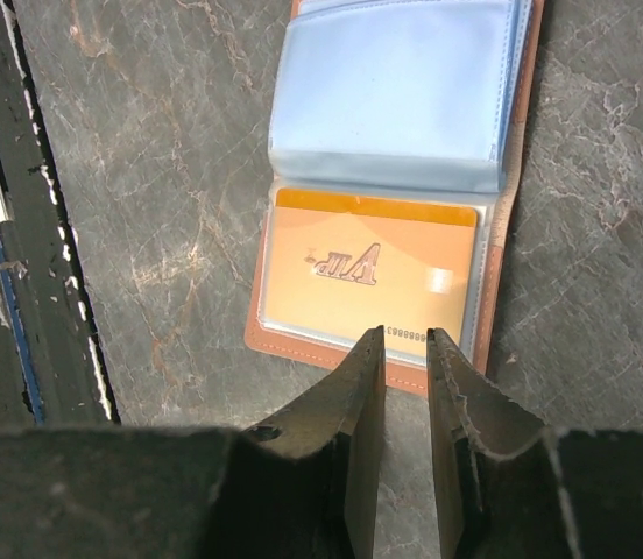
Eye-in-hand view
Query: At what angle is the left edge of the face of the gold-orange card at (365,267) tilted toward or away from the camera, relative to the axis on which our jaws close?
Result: Away from the camera by 25 degrees.
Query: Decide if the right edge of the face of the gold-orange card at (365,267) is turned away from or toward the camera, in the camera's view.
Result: Toward the camera.
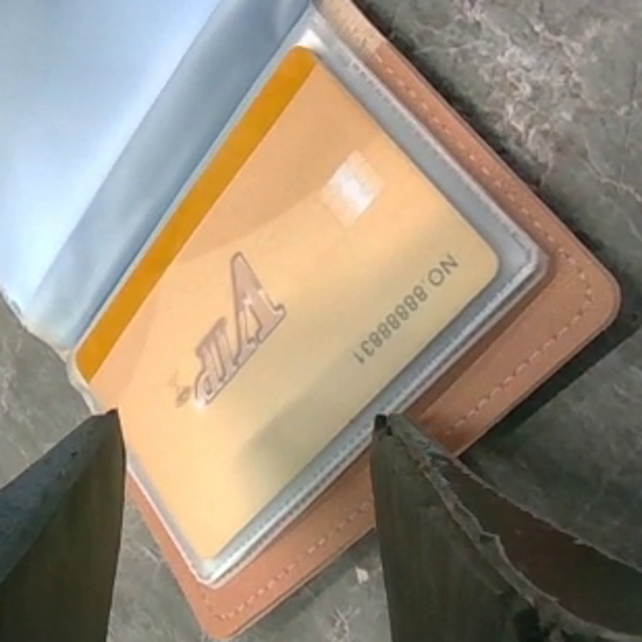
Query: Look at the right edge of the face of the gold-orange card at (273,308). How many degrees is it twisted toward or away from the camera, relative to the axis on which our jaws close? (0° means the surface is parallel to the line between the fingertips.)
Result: Toward the camera by 36 degrees.
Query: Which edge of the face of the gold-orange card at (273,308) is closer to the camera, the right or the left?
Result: The right edge.
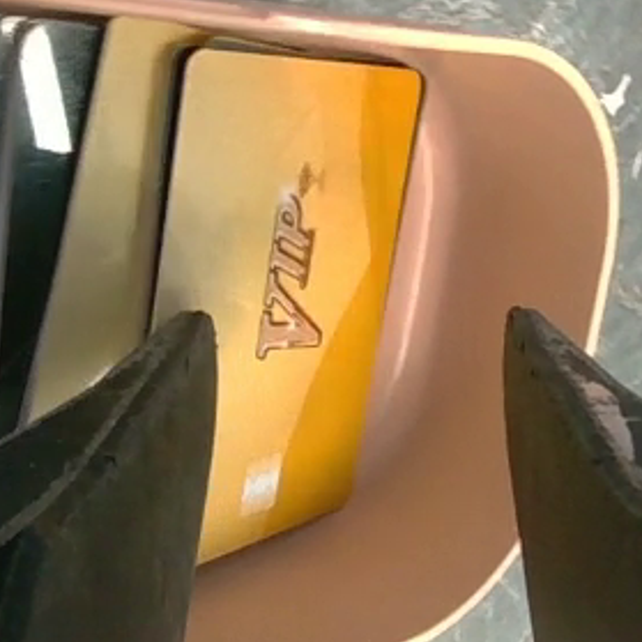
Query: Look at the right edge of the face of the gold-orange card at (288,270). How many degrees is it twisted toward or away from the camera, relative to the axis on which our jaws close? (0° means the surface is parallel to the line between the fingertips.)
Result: Away from the camera by 42 degrees.
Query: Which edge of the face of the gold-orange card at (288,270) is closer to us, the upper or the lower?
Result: The upper edge.
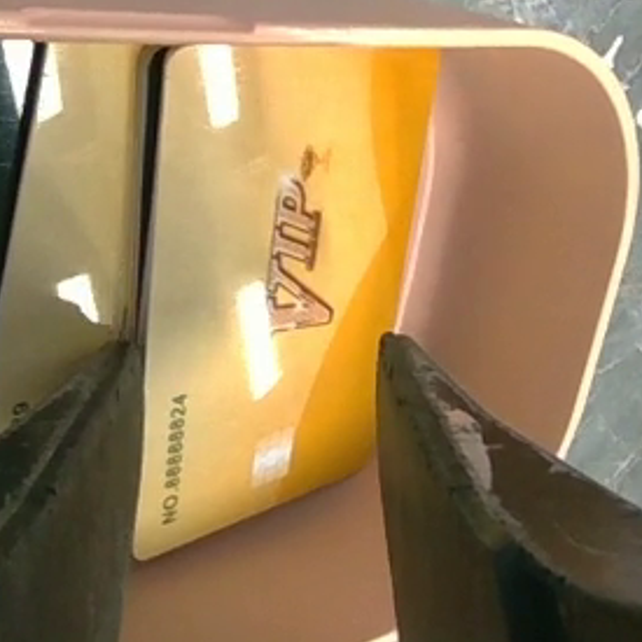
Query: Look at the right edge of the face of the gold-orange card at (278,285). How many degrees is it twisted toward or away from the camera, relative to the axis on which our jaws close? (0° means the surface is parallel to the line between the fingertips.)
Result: Away from the camera by 35 degrees.
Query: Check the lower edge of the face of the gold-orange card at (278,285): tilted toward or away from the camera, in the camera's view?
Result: Away from the camera.
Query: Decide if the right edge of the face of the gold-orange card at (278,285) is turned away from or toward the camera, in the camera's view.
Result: Away from the camera.
